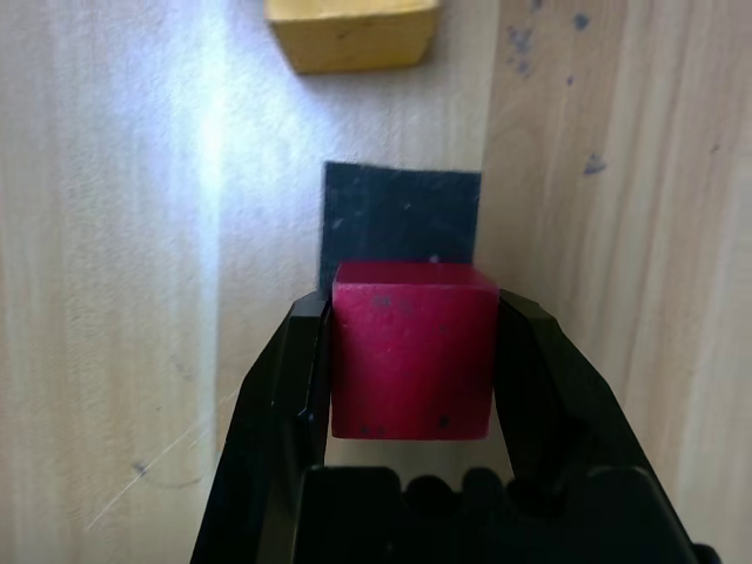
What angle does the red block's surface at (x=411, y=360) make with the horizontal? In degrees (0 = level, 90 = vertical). 2 deg.
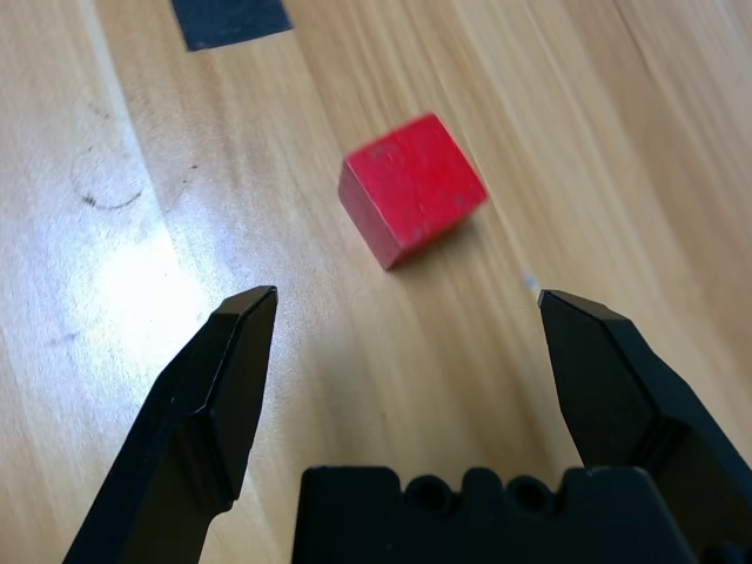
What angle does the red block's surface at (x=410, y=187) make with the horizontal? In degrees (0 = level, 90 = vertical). 1 deg.
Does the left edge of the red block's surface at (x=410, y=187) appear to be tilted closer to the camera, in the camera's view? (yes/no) Yes.
